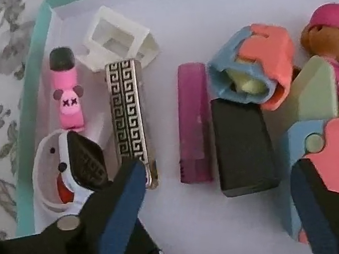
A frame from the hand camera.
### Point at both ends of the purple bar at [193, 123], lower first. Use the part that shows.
[197, 183] and [191, 62]

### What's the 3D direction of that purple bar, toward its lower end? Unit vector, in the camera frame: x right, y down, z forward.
(0.02, 0.96, -0.28)

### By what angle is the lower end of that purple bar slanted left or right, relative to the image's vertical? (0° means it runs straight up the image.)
right by 3°

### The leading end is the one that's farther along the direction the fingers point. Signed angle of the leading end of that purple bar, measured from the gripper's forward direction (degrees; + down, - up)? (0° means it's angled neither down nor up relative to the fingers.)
-51

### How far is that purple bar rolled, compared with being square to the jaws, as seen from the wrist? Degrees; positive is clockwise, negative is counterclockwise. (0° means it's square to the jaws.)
-5

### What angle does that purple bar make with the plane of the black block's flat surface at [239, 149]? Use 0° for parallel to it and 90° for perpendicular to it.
3°

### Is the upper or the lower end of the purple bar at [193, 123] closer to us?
the lower end

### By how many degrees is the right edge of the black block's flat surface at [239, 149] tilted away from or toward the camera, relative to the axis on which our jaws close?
toward the camera by 7°

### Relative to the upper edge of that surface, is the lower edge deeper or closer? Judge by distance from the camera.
closer

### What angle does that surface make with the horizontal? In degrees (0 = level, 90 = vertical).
4°

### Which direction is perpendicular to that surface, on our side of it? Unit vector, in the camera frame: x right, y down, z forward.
(-0.26, -0.32, -0.91)

